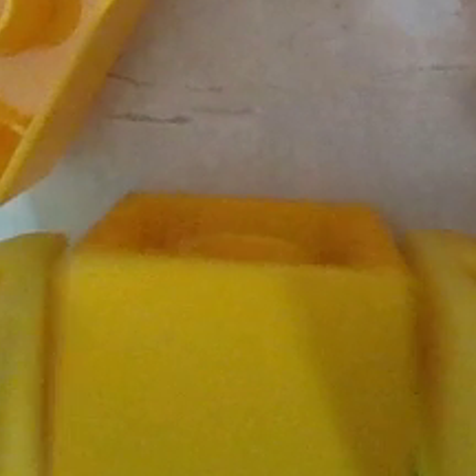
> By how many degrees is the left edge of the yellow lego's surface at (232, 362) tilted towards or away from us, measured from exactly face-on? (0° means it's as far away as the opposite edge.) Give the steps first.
Normal (right, down, forward): [0.04, 0.15, -0.99]
Result: 2° towards
